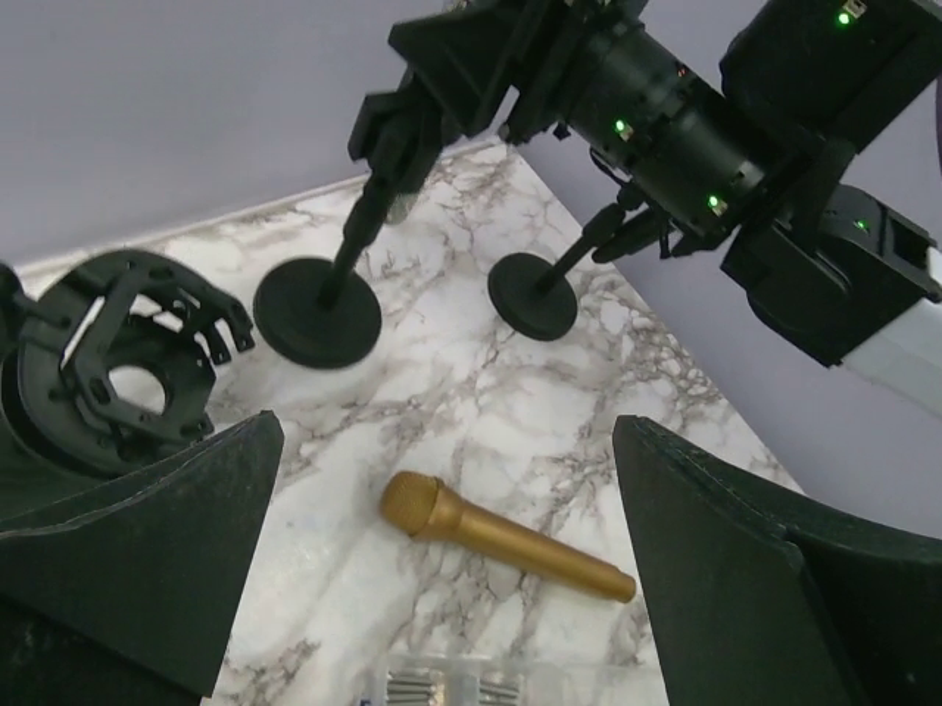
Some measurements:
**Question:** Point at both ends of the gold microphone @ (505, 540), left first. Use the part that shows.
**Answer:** (384, 490) and (634, 594)

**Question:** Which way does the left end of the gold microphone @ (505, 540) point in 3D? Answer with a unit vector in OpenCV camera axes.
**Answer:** [-0.83, -0.45, -0.34]

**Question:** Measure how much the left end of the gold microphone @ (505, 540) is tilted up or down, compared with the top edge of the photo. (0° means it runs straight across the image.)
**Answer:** Up by 23 deg.

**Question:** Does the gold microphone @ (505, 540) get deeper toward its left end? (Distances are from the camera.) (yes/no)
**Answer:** No.

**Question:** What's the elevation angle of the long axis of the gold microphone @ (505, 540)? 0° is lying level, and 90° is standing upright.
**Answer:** 5 deg.

